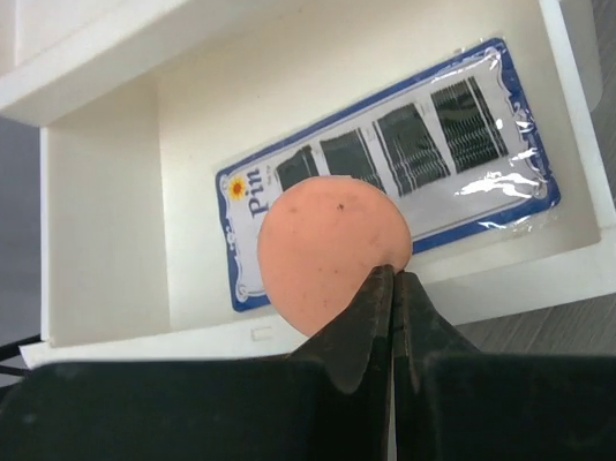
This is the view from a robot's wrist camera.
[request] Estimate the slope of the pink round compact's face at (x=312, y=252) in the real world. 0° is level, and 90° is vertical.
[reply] 11°
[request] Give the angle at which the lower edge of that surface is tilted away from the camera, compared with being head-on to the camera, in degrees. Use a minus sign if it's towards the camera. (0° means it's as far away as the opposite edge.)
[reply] -1
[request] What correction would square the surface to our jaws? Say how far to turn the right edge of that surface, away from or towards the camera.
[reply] Turn it away from the camera by 15°
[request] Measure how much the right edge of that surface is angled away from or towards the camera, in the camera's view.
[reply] Towards by 25°
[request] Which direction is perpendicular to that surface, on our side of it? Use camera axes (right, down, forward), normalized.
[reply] x=-0.43, y=-0.05, z=-0.90
